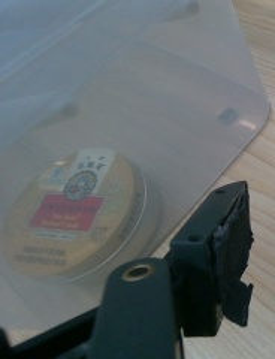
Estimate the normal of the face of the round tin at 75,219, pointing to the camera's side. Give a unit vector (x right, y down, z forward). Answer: (0.51, 0.47, -0.72)
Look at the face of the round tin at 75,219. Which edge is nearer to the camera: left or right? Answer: Left.
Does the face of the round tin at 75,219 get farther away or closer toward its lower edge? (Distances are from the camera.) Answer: Farther away.
